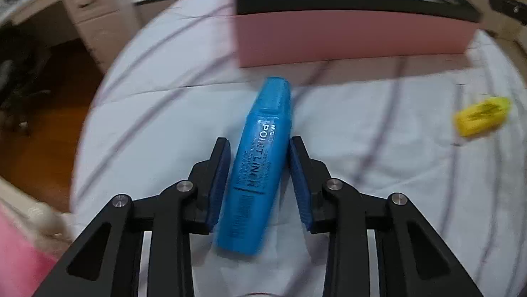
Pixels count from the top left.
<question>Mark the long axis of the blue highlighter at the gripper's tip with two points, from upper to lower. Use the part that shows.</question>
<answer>[280, 77] and [233, 254]</answer>
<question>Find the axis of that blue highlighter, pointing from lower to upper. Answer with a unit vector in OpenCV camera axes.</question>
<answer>(0.23, -0.93, 0.30)</answer>
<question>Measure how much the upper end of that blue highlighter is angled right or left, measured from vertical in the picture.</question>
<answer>right by 15°</answer>
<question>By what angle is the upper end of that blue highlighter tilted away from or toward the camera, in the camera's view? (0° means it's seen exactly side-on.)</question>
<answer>away by 15°</answer>
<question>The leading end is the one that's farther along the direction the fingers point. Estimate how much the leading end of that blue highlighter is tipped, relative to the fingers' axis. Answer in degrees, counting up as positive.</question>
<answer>41</answer>
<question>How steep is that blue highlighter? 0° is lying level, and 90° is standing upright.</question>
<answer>8°</answer>
